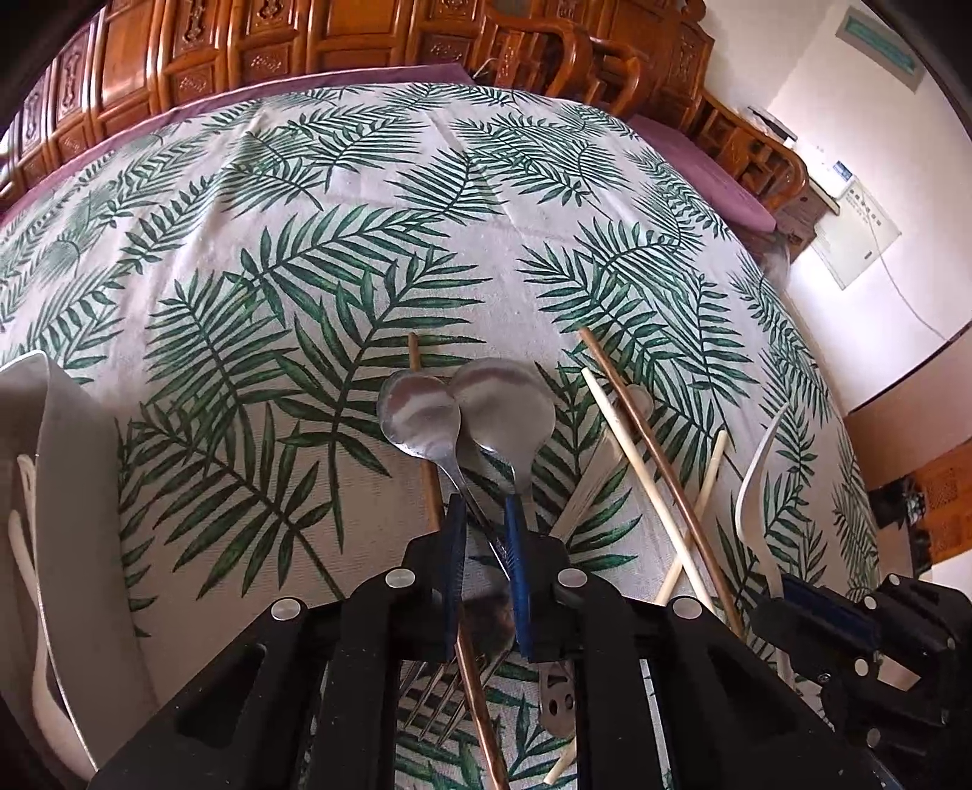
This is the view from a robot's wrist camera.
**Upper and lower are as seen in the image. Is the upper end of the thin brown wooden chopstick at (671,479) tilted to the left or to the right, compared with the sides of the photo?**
Left

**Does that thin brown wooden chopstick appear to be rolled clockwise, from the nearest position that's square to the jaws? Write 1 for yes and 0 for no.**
0

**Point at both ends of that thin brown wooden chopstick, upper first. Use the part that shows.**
(581,328) and (741,637)

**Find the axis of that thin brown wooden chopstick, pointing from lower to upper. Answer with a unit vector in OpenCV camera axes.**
(-0.42, -0.83, 0.37)

